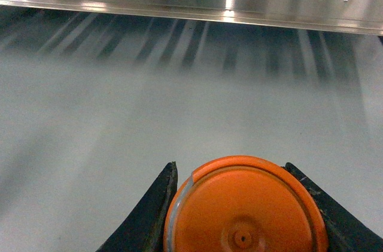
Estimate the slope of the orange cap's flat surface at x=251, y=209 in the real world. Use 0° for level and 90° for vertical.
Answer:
16 degrees.
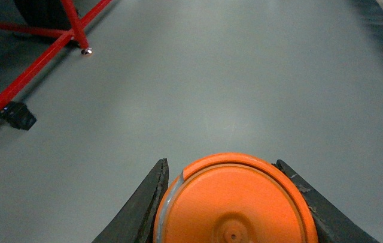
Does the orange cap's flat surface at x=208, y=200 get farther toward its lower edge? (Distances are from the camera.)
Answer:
No.
